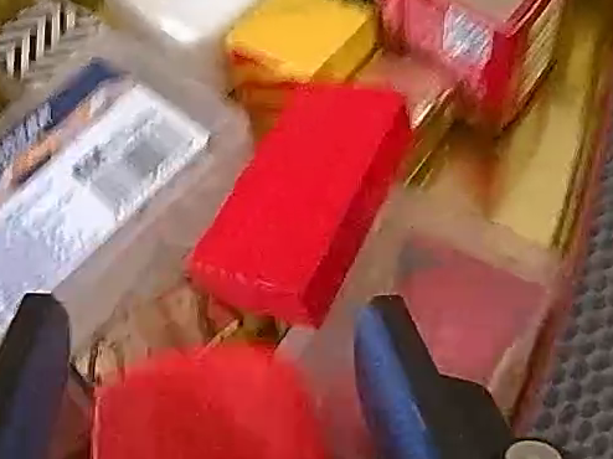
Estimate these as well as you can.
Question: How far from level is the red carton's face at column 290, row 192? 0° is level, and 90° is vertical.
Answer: 3 degrees.

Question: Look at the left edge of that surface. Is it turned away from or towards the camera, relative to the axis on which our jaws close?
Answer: Away.

